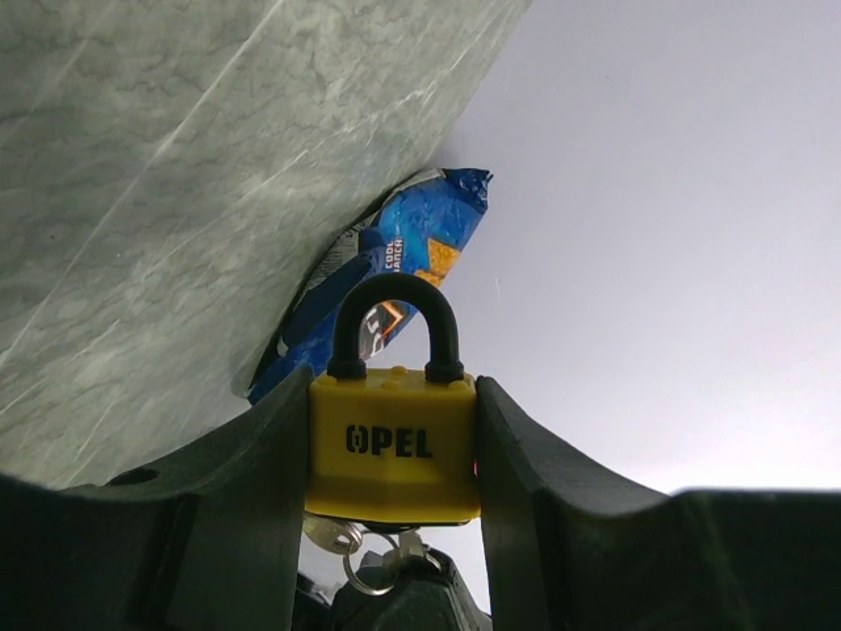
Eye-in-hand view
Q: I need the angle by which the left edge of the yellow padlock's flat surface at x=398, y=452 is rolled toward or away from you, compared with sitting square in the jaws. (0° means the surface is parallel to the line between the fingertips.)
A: away by 1°
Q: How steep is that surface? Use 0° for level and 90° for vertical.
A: 90°
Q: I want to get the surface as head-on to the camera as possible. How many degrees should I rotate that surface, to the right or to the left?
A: turn it right by 3°
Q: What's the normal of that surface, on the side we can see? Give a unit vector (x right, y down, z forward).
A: x=-0.02, y=0.02, z=-1.00
